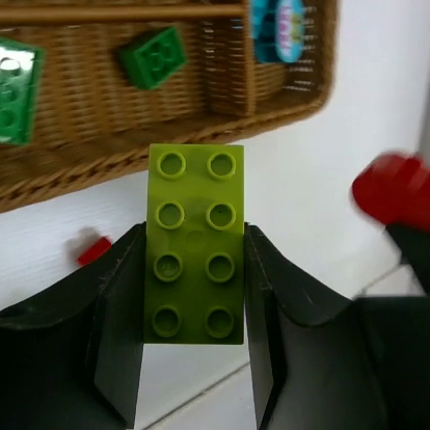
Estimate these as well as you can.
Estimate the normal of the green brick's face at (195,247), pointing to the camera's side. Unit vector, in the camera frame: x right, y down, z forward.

(0.04, -0.11, -0.99)

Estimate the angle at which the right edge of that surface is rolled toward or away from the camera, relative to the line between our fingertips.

Away by 2°

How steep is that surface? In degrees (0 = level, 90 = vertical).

48°

